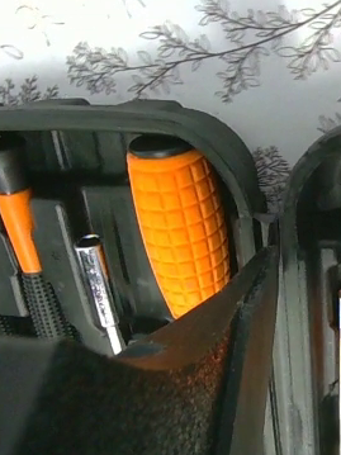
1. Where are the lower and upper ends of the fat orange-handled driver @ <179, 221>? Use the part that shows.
<202, 310> and <157, 132>
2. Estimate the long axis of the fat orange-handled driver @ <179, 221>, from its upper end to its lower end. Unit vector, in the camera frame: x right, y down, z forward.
x=0.23, y=0.89, z=0.40
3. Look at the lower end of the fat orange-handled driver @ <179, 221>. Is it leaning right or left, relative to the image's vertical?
right
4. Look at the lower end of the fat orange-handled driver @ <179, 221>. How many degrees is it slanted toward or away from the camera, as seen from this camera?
away by 24°
